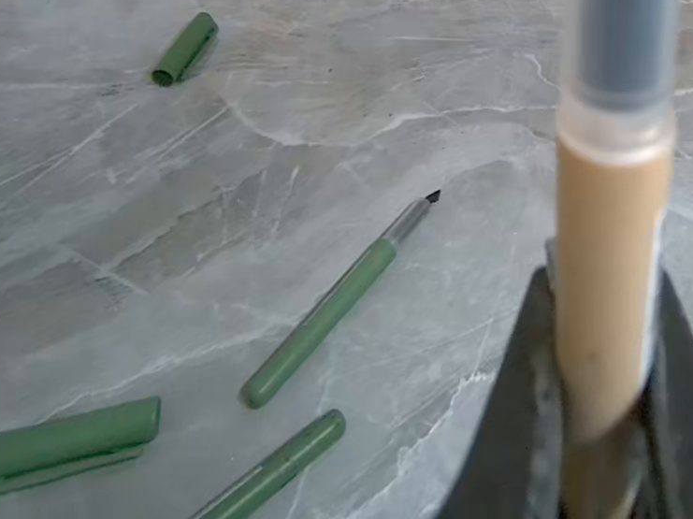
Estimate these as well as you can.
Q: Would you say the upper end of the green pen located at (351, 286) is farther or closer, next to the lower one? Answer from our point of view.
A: Farther
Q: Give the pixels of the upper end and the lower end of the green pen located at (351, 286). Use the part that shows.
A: (436, 188) and (246, 405)
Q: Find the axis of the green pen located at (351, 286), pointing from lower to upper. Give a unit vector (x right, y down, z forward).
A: (0.63, -0.62, 0.46)
